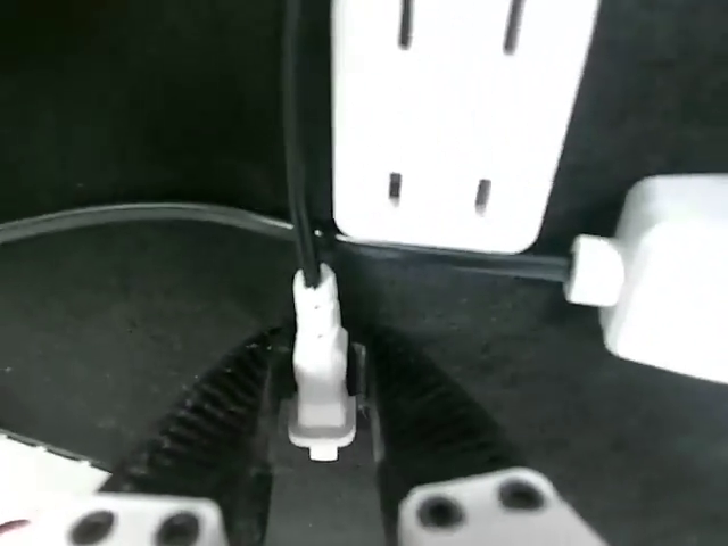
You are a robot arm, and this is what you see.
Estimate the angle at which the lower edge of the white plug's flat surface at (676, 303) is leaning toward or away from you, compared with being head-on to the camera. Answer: Away from me by 36°
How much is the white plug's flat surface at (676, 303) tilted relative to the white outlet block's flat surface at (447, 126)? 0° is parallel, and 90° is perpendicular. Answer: 7°
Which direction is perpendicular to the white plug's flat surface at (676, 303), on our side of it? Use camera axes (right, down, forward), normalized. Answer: (-0.27, 0.54, -0.80)
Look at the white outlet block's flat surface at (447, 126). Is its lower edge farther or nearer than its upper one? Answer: Farther
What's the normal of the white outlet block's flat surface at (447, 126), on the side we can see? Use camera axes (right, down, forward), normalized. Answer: (-0.17, 0.60, -0.78)
